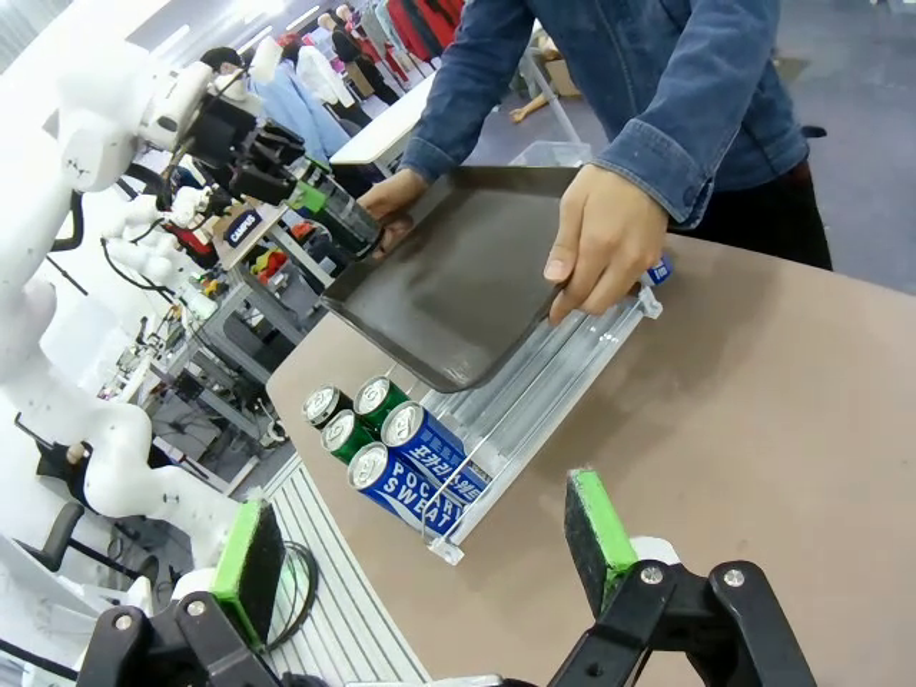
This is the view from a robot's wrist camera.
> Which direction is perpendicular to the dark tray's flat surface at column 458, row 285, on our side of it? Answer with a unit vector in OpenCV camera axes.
x=-0.55, y=-0.61, z=-0.57
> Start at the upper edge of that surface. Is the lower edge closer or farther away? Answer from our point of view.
Closer.
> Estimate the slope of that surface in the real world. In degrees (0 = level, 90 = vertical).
1 degree.
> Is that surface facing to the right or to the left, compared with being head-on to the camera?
Left.
